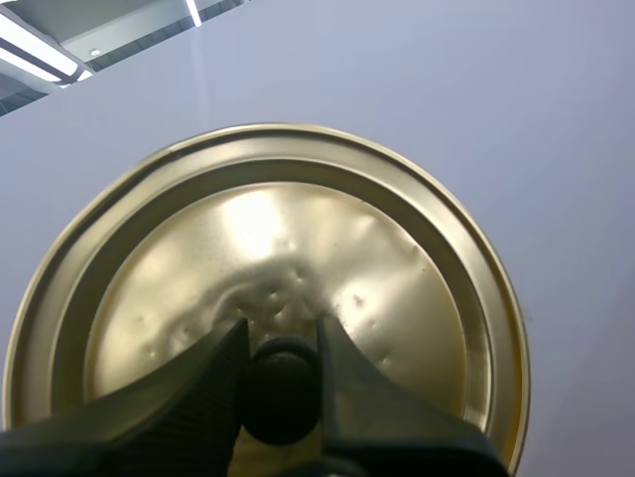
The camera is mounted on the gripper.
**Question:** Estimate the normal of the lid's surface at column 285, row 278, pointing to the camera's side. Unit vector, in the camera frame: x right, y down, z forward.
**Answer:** [0.01, -0.10, -1.00]

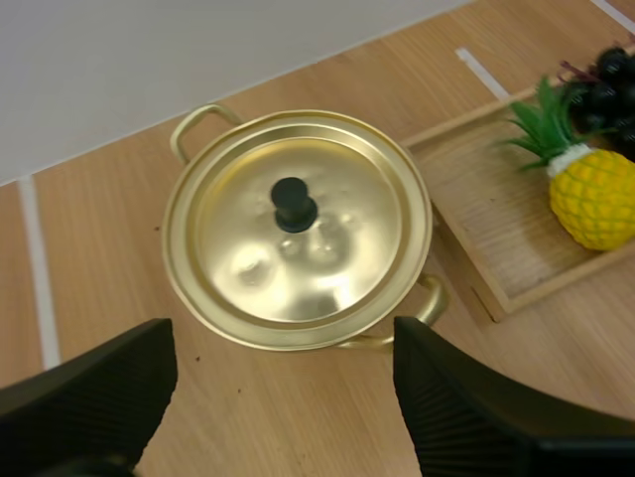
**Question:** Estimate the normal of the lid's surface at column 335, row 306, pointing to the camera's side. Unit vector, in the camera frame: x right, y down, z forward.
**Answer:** [-0.10, -0.42, -0.90]

